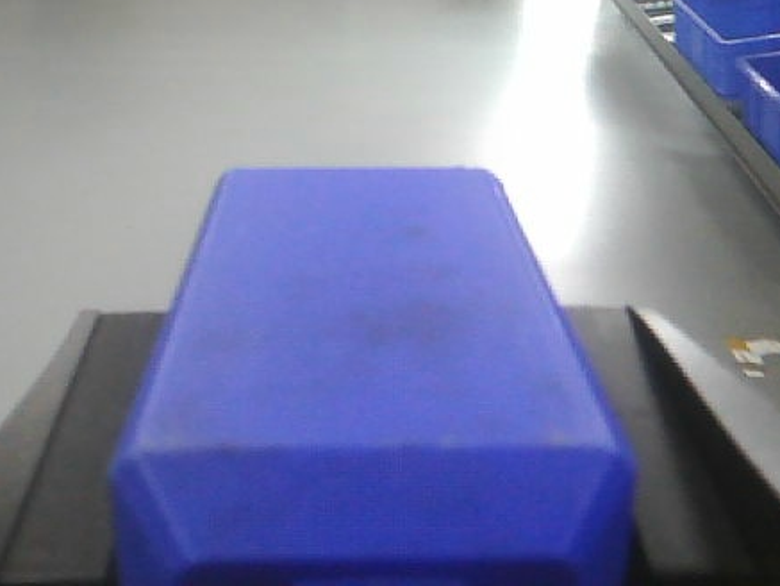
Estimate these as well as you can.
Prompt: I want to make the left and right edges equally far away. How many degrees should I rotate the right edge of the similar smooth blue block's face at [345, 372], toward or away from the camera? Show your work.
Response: Normal (right, down, forward): x=0.00, y=-0.81, z=-0.59
Result: Turn it 2° away from the camera

